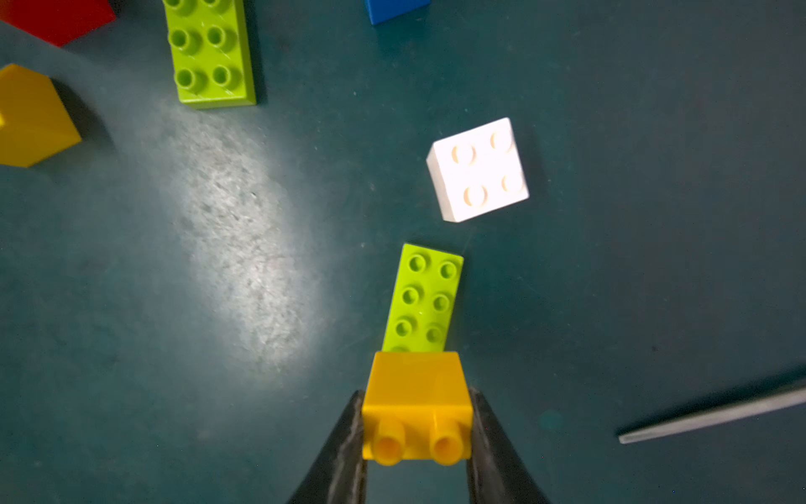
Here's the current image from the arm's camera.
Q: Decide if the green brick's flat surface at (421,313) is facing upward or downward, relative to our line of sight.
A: Down.
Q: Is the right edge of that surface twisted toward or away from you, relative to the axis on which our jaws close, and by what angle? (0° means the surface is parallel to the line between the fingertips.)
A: Away by 3 degrees.
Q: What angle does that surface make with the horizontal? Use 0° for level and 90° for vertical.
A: 0 degrees.
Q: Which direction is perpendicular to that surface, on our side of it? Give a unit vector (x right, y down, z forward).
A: x=0.05, y=0.09, z=-1.00
